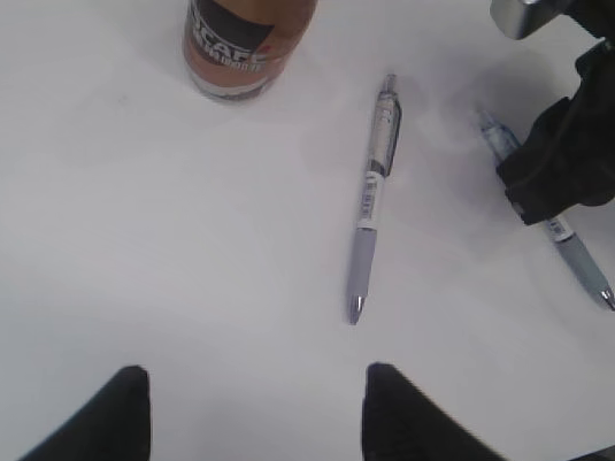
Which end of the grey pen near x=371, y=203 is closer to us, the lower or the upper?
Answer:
Lower.
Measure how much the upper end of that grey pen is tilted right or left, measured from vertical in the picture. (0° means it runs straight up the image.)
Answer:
10° right.
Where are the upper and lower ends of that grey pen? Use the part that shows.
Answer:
x=394, y=75 and x=350, y=324
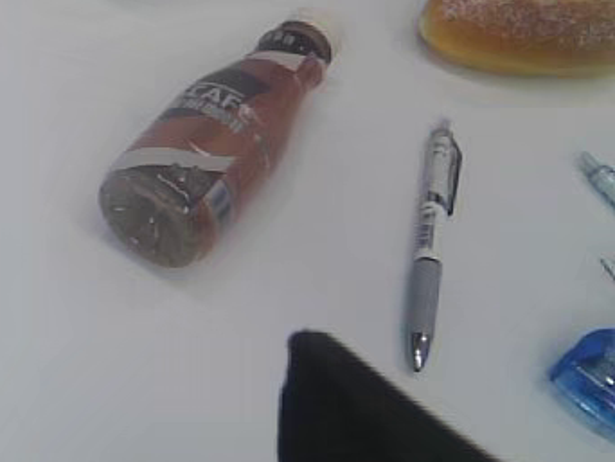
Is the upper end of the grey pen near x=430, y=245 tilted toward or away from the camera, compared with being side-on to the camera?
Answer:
Away.
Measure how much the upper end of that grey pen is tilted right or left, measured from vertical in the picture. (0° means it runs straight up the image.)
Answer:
8° right.
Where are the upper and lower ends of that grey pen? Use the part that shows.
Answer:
x=448, y=121 and x=412, y=369
